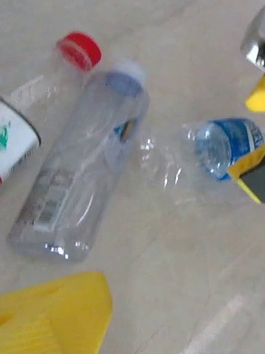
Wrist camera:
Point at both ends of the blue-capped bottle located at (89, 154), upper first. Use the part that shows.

(131, 61) and (42, 256)

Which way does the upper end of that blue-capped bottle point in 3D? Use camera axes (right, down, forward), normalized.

(0.26, -0.82, 0.50)

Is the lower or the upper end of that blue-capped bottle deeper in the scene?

The upper end.

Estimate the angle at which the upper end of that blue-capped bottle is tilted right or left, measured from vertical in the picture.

Right by 25 deg.

